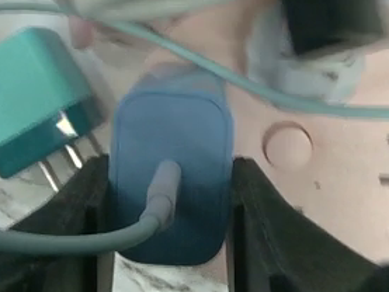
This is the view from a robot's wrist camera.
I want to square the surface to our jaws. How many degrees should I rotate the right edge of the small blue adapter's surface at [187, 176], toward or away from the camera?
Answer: turn it 1 deg away from the camera
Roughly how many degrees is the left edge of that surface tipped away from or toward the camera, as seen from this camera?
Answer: 2 deg away
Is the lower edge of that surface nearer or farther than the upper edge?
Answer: farther
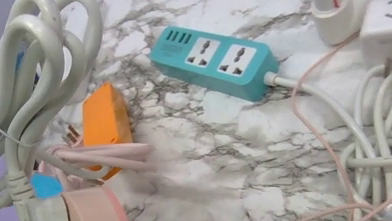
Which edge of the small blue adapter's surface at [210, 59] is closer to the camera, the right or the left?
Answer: right
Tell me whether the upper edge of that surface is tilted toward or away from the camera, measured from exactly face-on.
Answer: away
